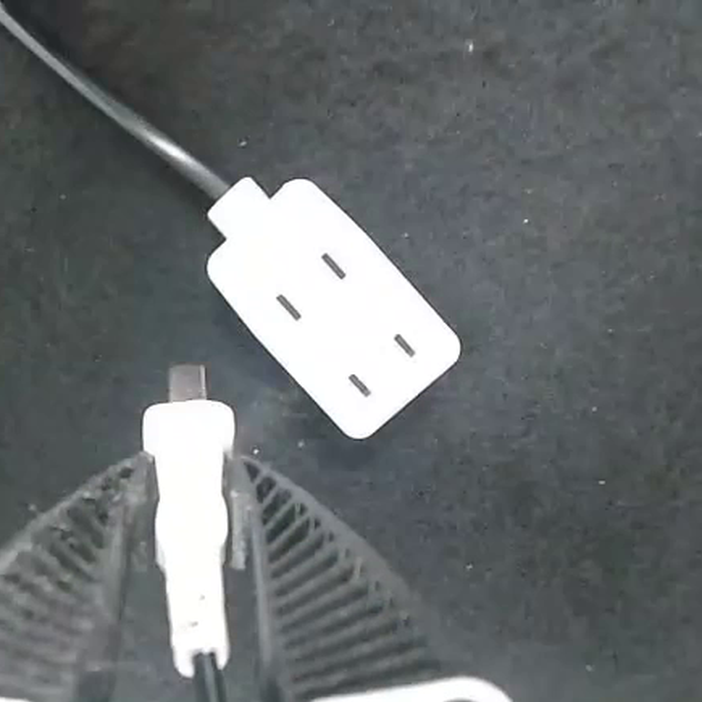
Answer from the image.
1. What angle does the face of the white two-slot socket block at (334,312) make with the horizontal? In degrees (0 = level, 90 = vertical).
4 deg
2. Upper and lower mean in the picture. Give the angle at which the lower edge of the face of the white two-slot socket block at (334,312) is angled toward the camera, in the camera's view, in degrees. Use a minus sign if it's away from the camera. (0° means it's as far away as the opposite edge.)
-1
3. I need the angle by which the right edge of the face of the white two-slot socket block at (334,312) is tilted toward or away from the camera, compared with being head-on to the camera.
Away by 6 deg
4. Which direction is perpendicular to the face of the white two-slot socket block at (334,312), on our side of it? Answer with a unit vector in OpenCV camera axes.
x=0.12, y=0.08, z=-0.99
